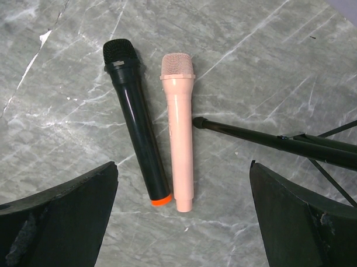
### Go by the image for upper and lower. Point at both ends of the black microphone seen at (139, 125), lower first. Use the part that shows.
(163, 204) and (113, 39)

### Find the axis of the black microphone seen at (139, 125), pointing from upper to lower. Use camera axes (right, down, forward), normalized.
[0.25, 0.95, 0.19]

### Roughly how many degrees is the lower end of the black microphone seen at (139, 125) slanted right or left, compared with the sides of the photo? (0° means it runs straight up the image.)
17° right

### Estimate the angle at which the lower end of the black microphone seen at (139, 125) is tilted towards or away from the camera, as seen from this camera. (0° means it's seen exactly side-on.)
8° away from the camera

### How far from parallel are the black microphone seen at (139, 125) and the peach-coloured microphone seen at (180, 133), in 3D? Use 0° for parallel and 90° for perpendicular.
12°

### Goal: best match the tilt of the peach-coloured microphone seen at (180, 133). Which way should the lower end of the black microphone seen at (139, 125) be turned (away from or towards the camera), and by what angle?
turn it 3° away from the camera

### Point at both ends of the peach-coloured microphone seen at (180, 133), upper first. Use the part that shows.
(176, 53) and (184, 212)

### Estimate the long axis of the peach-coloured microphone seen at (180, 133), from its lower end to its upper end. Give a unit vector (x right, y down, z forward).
[-0.05, -0.98, -0.21]

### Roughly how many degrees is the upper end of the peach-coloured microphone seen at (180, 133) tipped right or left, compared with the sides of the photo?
3° left

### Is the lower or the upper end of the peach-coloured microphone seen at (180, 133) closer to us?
the upper end

